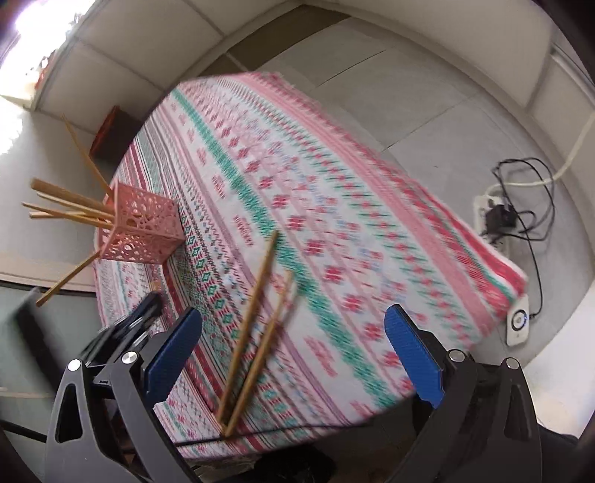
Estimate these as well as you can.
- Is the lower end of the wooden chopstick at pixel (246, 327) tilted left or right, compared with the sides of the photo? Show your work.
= Ends: lower (218, 423); upper (277, 230)
Result: Left
